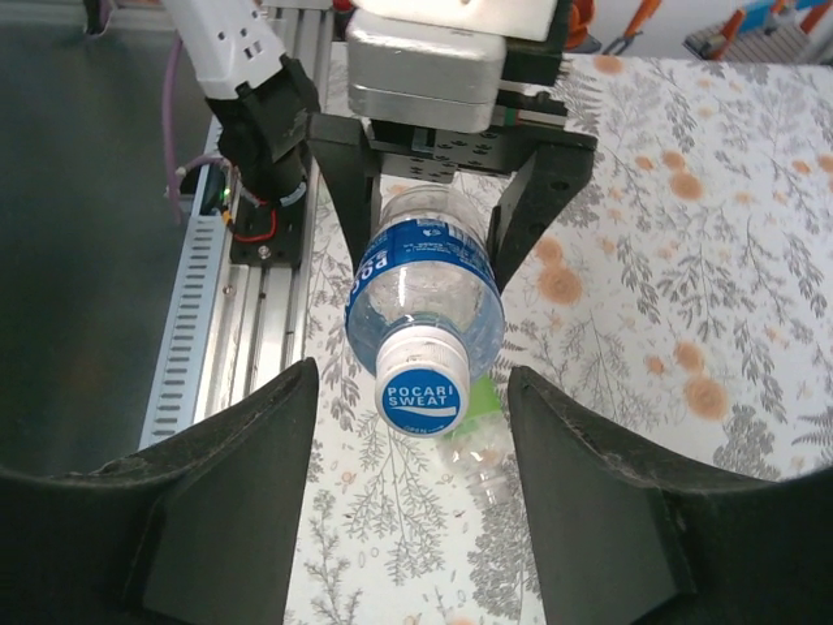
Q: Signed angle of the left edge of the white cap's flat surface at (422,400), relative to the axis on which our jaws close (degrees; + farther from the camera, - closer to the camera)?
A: 0
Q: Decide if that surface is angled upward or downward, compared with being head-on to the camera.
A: Downward
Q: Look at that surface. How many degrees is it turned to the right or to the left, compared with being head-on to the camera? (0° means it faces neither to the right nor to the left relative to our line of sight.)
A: 0 degrees
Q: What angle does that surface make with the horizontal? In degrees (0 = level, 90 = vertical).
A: 50 degrees
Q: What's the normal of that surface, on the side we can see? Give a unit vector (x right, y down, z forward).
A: (-0.02, 0.40, -0.92)
